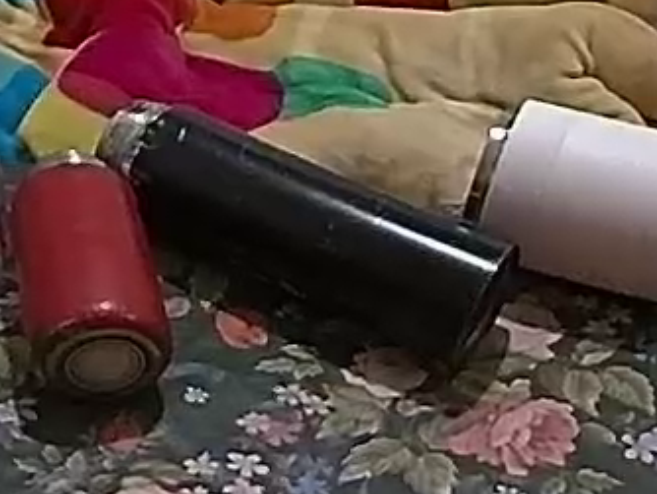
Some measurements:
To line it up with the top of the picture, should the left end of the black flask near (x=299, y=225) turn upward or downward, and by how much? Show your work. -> Ends: left (x=104, y=131); right (x=498, y=310)
Result: Turn it down by 24°
